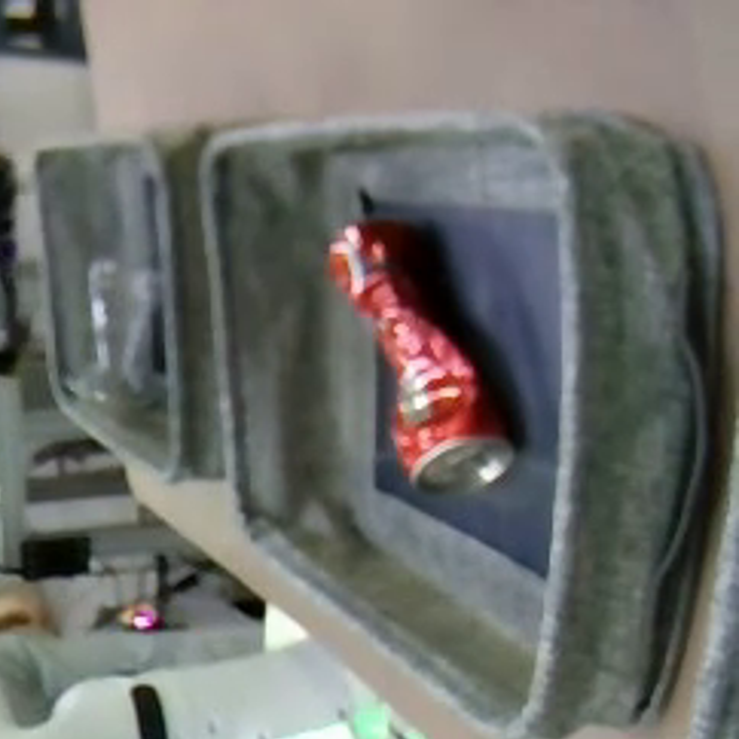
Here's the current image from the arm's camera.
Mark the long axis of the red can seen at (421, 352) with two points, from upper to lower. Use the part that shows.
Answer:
(366, 216) and (468, 492)
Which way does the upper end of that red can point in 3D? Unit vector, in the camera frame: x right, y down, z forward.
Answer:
(-0.28, -0.86, 0.44)
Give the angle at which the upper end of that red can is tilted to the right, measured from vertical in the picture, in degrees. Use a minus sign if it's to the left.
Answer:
-20
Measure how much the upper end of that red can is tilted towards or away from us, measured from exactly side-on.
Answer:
Away by 26°
